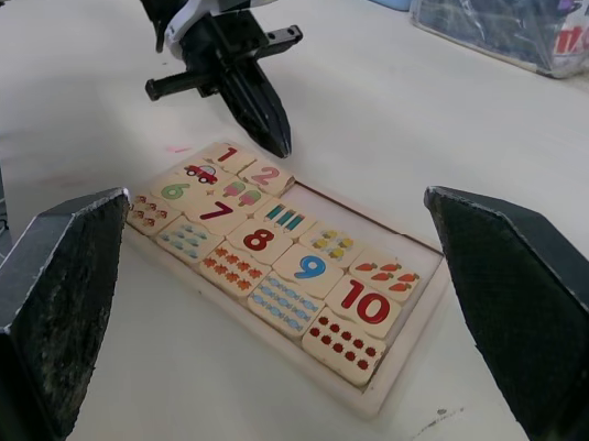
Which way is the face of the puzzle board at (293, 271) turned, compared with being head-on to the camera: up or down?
Up
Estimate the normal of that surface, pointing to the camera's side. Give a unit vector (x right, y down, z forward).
[0.13, -0.73, -0.67]
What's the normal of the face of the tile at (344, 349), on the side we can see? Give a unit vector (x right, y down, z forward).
[0.13, -0.71, -0.69]
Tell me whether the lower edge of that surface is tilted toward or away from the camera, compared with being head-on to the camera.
Toward
